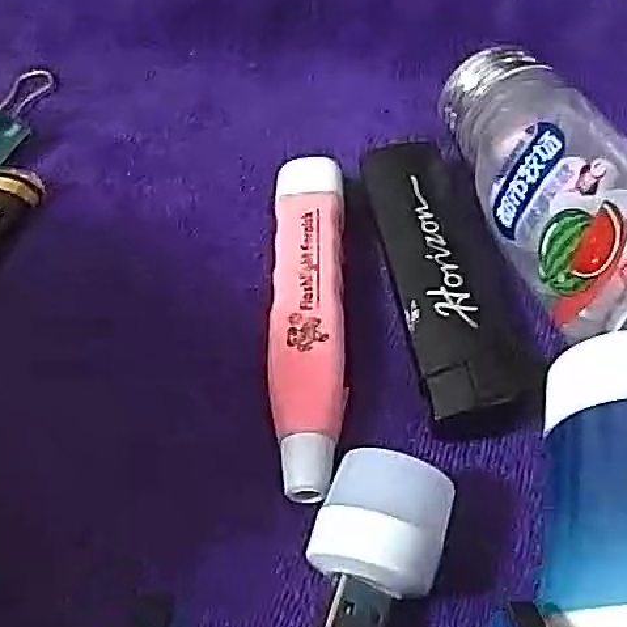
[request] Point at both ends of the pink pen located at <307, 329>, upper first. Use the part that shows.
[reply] <309, 156> and <305, 503>
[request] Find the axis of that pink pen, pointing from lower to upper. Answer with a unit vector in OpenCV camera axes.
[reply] x=0.01, y=-0.83, z=0.56
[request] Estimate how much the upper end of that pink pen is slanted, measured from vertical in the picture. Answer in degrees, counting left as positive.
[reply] -1
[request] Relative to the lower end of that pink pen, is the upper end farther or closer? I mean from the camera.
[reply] farther
